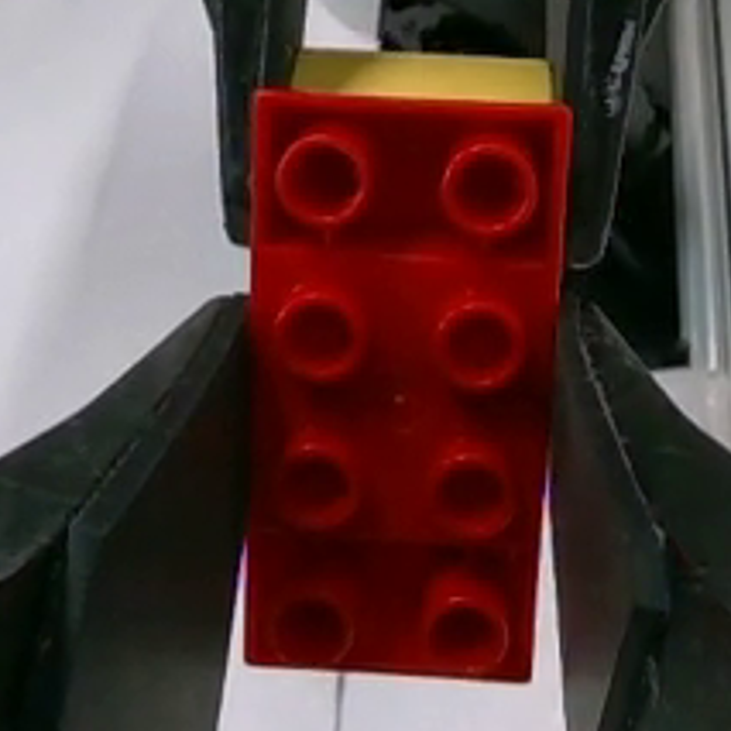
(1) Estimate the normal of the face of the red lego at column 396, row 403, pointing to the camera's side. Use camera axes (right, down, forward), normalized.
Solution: [-0.06, 0.28, -0.96]
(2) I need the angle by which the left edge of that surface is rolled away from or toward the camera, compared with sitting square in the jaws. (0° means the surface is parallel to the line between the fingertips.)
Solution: 0°
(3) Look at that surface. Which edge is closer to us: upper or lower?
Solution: upper
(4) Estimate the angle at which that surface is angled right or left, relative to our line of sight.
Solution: 2° left
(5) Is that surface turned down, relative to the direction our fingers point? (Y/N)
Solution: N
